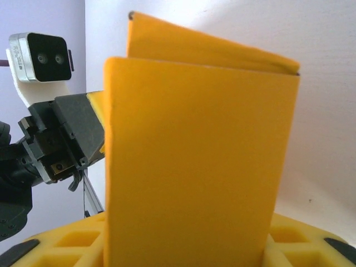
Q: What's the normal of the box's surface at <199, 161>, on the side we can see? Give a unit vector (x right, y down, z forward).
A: (0.12, 0.20, -0.97)
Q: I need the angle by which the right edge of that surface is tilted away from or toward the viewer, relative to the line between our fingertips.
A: Away from the viewer by 7 deg.
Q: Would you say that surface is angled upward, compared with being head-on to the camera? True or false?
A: False.
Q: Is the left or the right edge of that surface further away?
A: The right edge.
